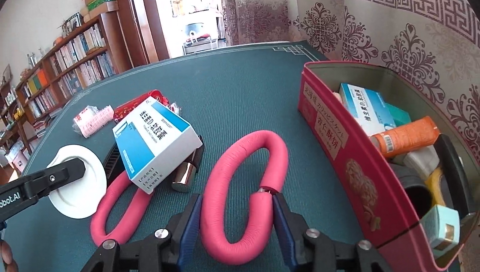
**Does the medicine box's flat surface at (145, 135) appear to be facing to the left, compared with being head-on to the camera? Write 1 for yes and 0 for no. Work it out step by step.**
Normal (right, down, forward): (-0.26, -0.66, -0.70)
Result: 1

